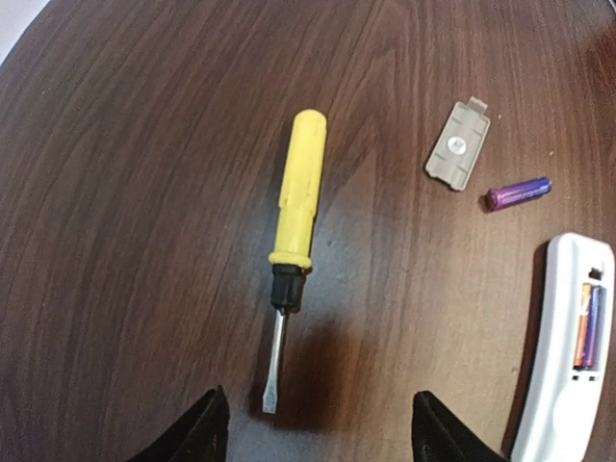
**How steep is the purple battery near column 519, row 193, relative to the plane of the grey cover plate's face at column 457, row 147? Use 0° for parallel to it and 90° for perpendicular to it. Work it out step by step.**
Ends: left column 487, row 201; right column 551, row 184
Axis, right to left (right, down, forward): [-0.97, 0.25, 0.00]
Other normal: [-0.05, -0.26, -0.97]
Result: 1°

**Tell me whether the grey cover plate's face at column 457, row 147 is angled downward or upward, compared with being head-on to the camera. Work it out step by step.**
Normal (right, down, forward): [-0.05, -0.26, -0.97]
Result: Up

